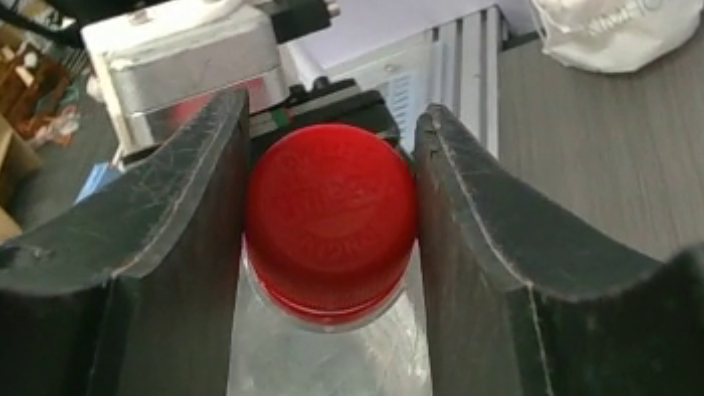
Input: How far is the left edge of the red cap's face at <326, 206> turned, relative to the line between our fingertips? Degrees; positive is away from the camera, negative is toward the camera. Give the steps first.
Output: Normal (right, down, forward): x=0.04, y=-0.18, z=-0.98
Line between the fingertips: x=1.00, y=0.01, z=0.01
Result: -2
